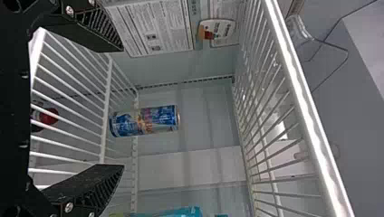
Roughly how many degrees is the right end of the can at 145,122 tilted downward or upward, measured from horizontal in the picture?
6° upward.

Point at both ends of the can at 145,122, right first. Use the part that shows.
179,118 and 109,126

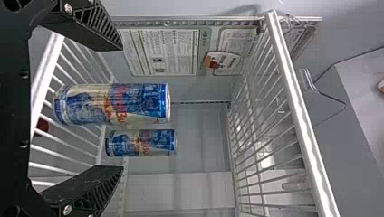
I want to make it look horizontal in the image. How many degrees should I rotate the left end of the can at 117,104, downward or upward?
0°.

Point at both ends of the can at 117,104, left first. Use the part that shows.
53,104 and 170,105

